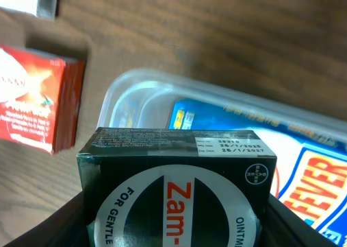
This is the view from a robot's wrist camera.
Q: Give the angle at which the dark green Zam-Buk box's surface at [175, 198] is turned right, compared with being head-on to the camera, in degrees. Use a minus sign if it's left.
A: 2
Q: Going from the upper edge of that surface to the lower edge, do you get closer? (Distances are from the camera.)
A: nope
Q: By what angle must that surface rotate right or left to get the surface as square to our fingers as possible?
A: turn it 2 degrees left
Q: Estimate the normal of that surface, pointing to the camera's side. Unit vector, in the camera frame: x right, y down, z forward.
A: x=0.02, y=0.26, z=-0.97
